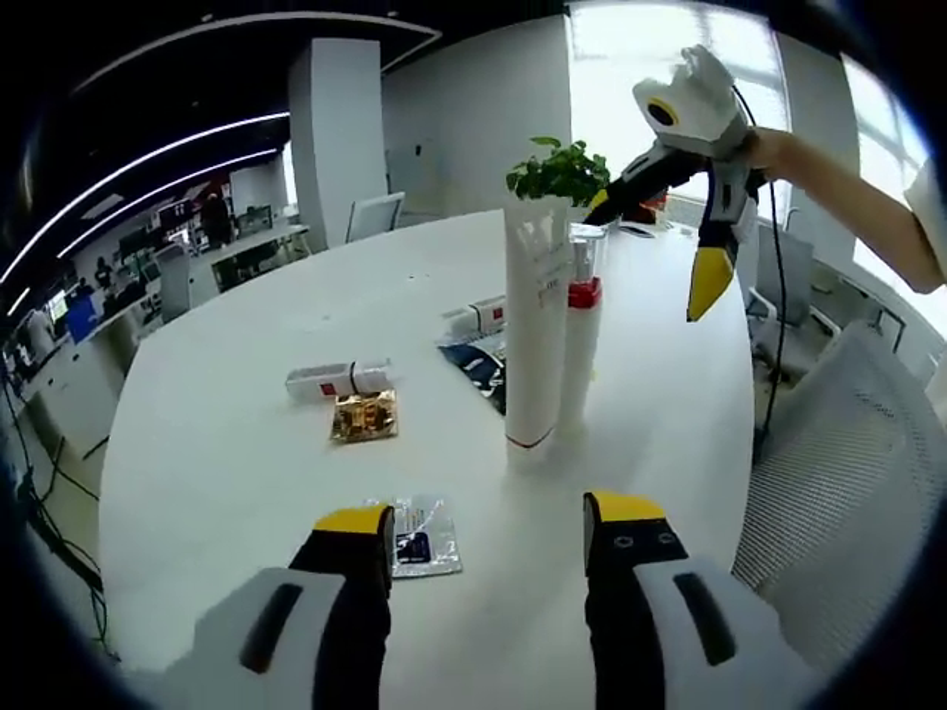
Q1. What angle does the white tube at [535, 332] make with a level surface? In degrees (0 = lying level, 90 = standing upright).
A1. 88 degrees

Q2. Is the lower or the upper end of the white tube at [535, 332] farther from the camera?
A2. lower

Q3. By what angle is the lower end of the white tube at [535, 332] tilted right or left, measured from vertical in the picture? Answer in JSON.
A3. {"direction": "left", "degrees": 2}

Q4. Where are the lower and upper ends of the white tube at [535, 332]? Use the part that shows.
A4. [527, 466] and [537, 198]

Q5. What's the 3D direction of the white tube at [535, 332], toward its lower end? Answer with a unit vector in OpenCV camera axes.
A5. (0.06, 0.85, 0.52)

